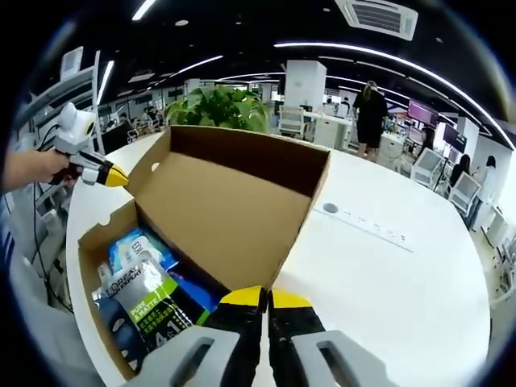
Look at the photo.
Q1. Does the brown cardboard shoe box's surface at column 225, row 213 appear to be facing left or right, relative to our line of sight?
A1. left

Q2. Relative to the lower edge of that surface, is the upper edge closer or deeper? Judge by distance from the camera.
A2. deeper

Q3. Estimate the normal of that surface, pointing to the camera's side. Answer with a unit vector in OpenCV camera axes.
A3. x=-0.24, y=-0.53, z=-0.82

